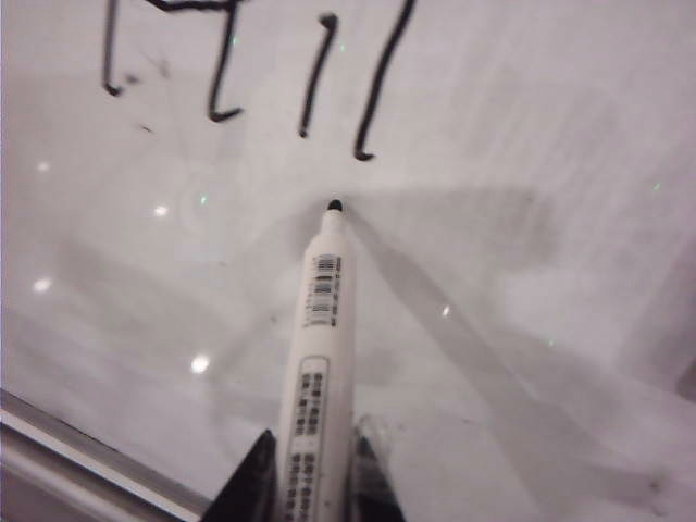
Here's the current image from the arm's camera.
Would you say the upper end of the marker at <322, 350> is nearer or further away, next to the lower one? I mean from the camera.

further away

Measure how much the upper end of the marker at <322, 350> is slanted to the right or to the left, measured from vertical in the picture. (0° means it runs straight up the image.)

5° right

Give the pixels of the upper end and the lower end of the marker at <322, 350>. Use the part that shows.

<334, 200> and <307, 521>

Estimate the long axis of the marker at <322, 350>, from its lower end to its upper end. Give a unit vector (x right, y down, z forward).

[0.03, -0.65, 0.76]

